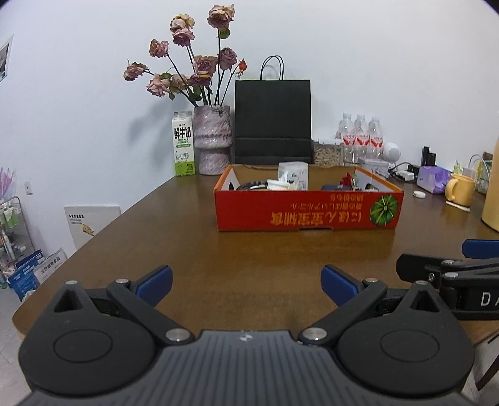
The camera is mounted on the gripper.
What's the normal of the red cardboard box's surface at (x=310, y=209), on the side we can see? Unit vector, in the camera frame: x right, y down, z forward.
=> [-0.03, 0.38, -0.93]
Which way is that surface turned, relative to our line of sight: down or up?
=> down
